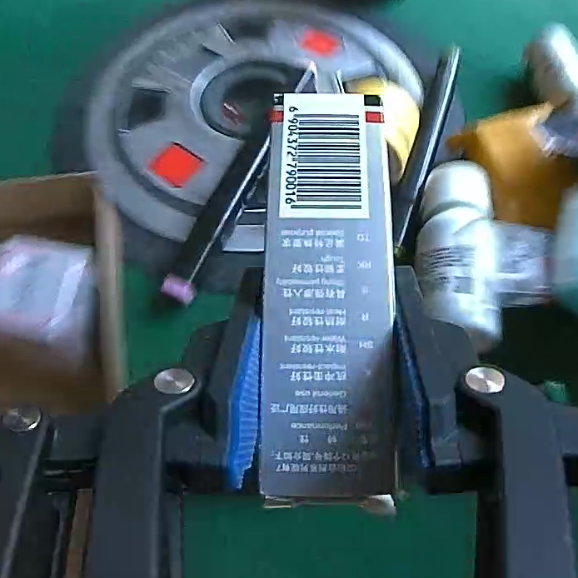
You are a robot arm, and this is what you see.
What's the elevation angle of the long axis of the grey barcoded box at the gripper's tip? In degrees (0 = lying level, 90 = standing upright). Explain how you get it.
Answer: Ends: upper [333, 91]; lower [322, 505]
Axis, lower to upper (right, down, forward): [0.05, -0.98, 0.20]
Up: [0.00, -0.42, -0.91]
Result: 13 degrees
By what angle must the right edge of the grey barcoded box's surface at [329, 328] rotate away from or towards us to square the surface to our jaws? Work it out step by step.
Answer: Normal (right, down, forward): [-0.15, -0.20, -0.97]
Line between the fingertips: [1.00, 0.01, -0.06]
Result: turn it away from us by 5 degrees
